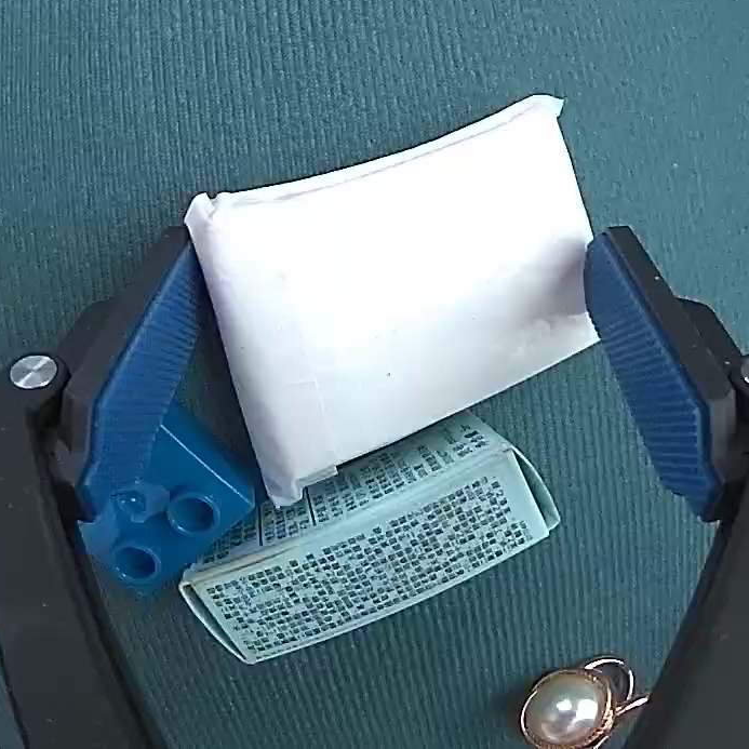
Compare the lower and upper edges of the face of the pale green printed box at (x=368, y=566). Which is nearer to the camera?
upper
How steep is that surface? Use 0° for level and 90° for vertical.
2°
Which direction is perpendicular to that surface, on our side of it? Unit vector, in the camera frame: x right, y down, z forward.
(0.19, 0.23, -0.95)
